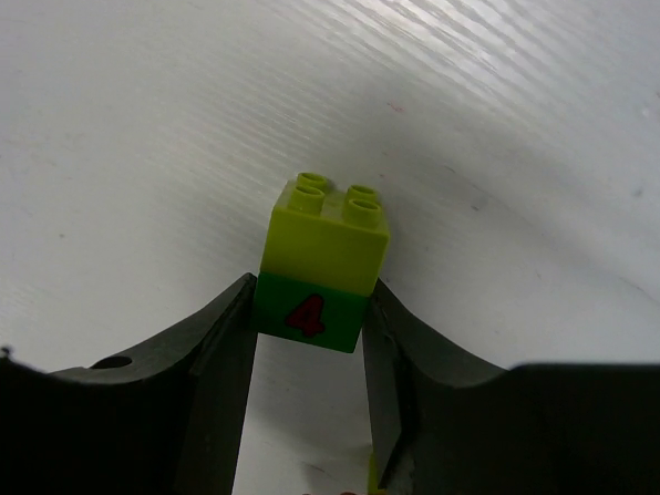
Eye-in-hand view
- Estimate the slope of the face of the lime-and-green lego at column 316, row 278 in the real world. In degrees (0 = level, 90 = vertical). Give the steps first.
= Normal (right, down, forward): (-0.04, 0.35, -0.94)
Up: (-0.14, 0.35, -0.93)
Result: 6°.
